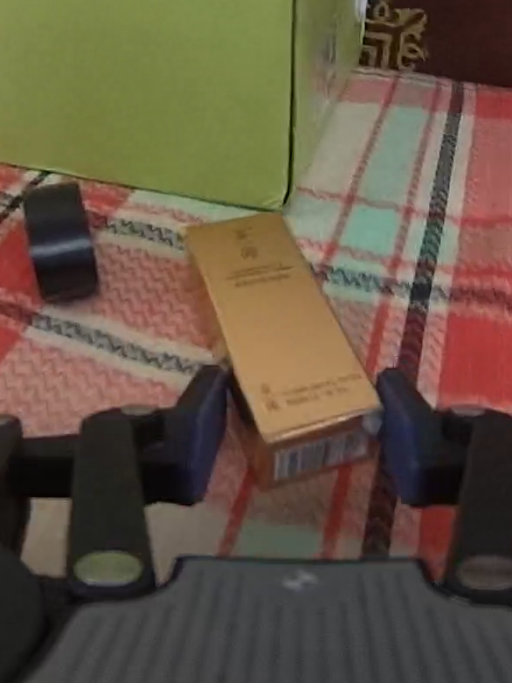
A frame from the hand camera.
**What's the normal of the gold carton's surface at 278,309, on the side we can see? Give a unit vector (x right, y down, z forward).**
x=-0.03, y=-0.67, z=-0.74

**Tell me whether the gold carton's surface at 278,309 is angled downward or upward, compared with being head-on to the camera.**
up

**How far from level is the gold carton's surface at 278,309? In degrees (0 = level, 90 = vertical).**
2°

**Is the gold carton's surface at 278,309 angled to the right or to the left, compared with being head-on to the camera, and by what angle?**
0°

